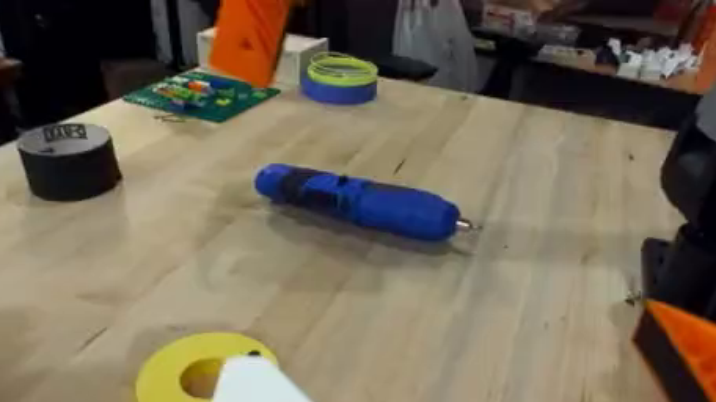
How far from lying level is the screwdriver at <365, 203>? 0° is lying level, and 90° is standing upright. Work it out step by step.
Ends: left <256, 178>; right <473, 228>
Axis, right to left (right, down, forward): x=-0.92, y=-0.21, z=0.33
Up: x=0.07, y=-0.89, z=-0.46
Result: 2 degrees.

